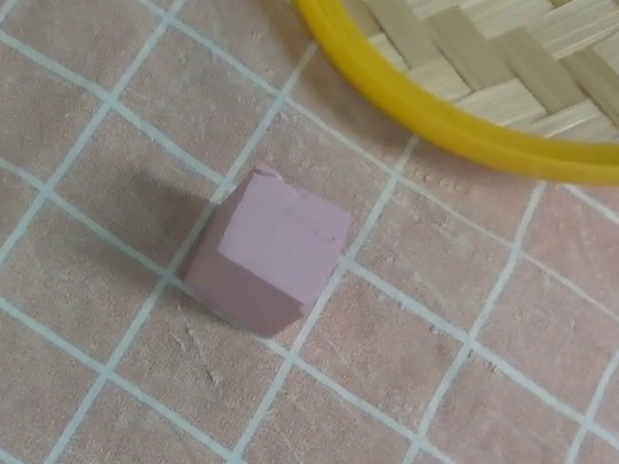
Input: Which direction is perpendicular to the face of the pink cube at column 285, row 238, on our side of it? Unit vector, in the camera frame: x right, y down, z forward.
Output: x=0.41, y=-0.37, z=-0.83
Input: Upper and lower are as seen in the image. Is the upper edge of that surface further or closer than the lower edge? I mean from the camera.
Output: Further.
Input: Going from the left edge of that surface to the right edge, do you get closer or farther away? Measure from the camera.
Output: Farther away.
